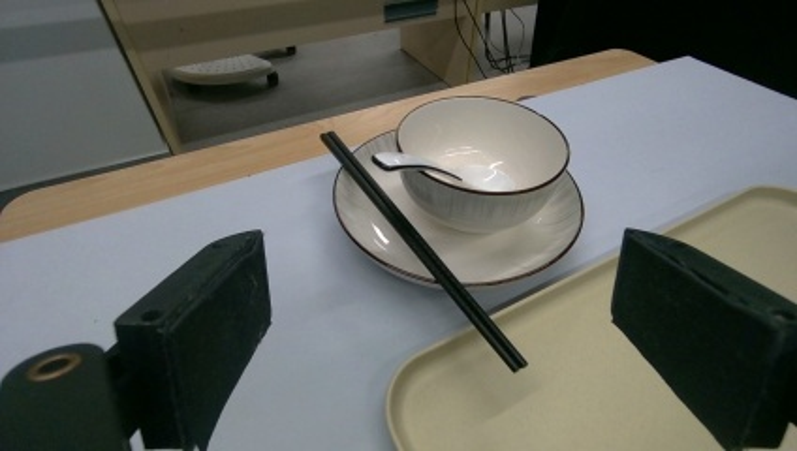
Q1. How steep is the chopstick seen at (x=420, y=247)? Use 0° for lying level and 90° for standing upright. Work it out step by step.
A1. Ends: upper (x=324, y=132); lower (x=521, y=369)
Axis, lower to upper (right, down, forward): [-0.52, -0.63, 0.58]
Up: [0.00, -0.72, -0.70]
Result: 3 degrees

